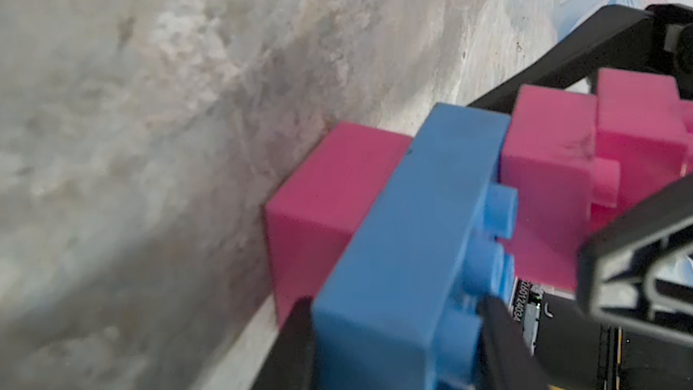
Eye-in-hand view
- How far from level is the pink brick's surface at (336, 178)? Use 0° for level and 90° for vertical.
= 86°.
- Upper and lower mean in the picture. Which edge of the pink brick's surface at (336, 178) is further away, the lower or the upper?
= The upper edge.
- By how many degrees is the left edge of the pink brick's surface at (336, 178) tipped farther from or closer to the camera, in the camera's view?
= 5° farther from the camera.
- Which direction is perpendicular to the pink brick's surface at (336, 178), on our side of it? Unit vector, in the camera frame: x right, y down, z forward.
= (-0.05, -0.77, -0.64)
